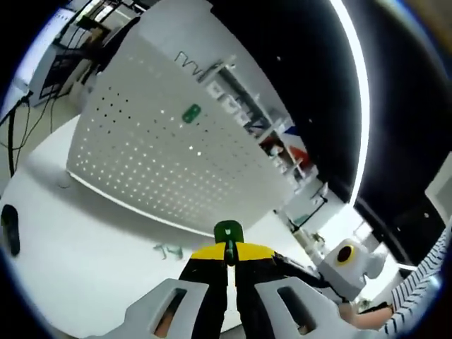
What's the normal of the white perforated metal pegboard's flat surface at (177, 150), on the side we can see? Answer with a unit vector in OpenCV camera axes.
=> x=0.33, y=0.54, z=-0.77
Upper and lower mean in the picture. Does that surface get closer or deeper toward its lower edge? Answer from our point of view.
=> deeper
